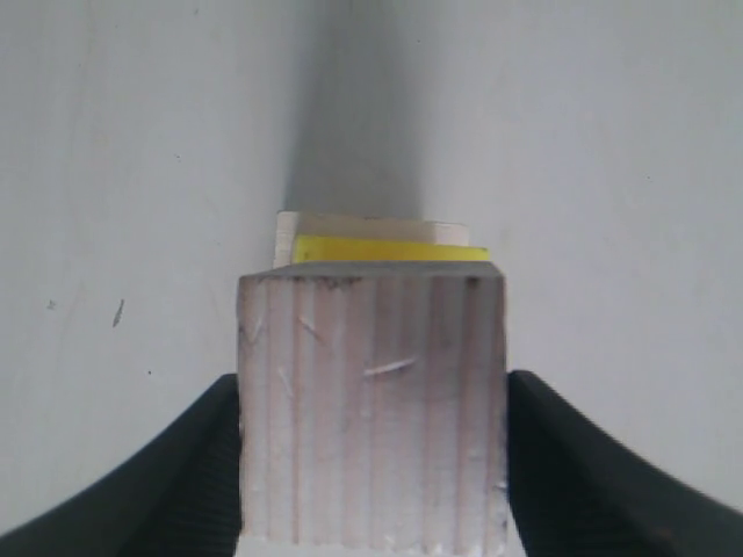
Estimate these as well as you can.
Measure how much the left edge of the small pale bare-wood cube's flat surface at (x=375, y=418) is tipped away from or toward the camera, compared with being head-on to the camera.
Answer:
Away by 6 degrees.
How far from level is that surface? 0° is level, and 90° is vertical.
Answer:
14 degrees.
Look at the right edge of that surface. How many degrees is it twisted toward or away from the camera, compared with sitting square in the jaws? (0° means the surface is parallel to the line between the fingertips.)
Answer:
Toward by 8 degrees.
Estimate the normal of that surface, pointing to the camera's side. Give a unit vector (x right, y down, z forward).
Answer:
x=-0.11, y=0.04, z=-0.99
